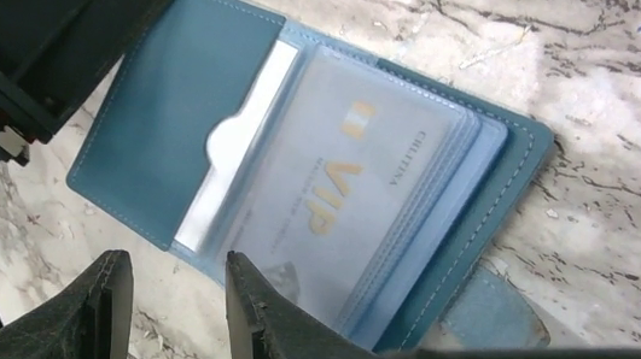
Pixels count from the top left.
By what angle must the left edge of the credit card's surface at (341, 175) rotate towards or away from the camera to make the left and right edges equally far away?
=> Turn it towards the camera by 25 degrees.
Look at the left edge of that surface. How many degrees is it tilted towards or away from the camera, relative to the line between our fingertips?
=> Away from the camera by 40 degrees.
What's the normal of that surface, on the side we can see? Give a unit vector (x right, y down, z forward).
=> x=-0.45, y=-0.08, z=-0.89
